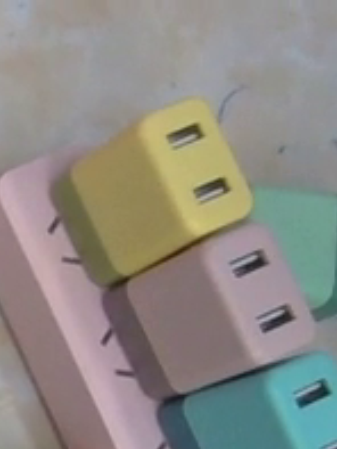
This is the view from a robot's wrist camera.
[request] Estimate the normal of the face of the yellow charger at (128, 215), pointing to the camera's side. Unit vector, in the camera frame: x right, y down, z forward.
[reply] (-0.64, 0.28, -0.71)
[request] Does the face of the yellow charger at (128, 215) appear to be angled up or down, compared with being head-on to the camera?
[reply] Down
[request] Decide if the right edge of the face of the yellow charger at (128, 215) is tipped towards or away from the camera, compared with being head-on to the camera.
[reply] Towards the camera
